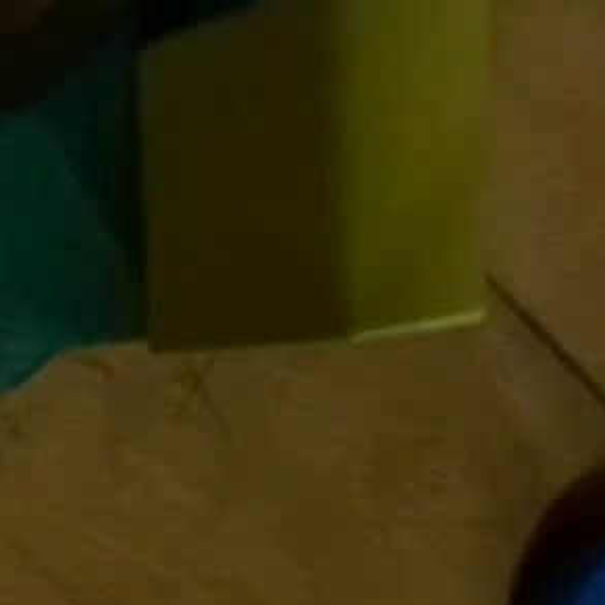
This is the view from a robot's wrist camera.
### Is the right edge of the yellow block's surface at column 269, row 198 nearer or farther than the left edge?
Nearer

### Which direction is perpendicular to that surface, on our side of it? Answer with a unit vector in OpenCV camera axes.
[-0.68, 0.11, -0.72]

